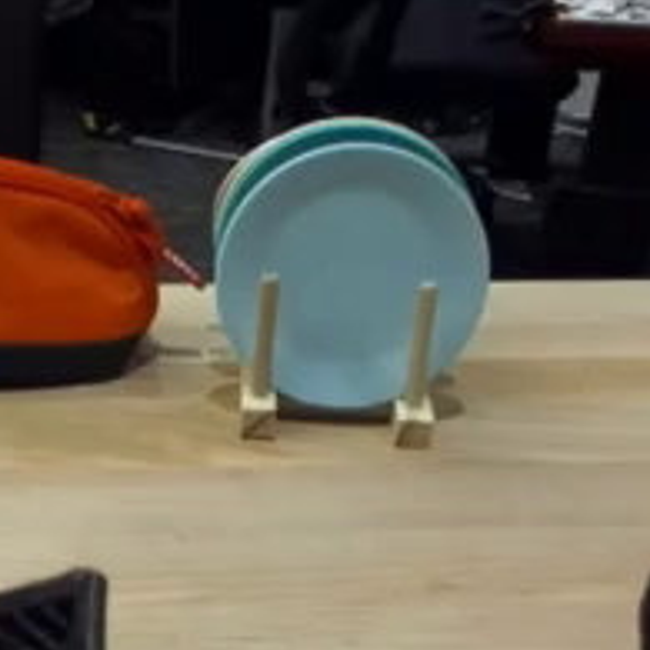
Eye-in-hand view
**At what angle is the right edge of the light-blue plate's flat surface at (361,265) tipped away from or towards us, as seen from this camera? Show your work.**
Normal (right, down, forward): x=0.06, y=0.33, z=-0.94
Result: 5 degrees away

